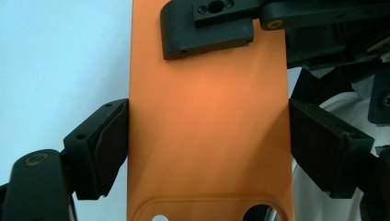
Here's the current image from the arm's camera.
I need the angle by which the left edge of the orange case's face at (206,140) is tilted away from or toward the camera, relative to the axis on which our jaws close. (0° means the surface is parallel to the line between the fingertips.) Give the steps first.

Normal (right, down, forward): [0.00, -0.02, -1.00]
Line between the fingertips: [1.00, 0.00, 0.00]
Result: 0 degrees.

